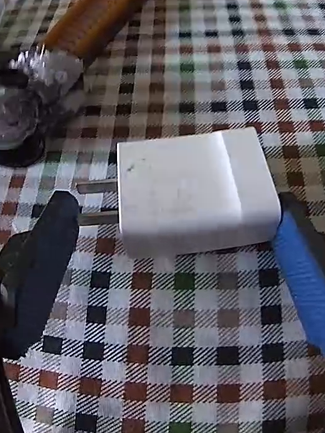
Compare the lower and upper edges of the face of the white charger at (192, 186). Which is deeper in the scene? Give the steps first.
Normal (right, down, forward): x=-0.05, y=-0.42, z=-0.91
Result: upper
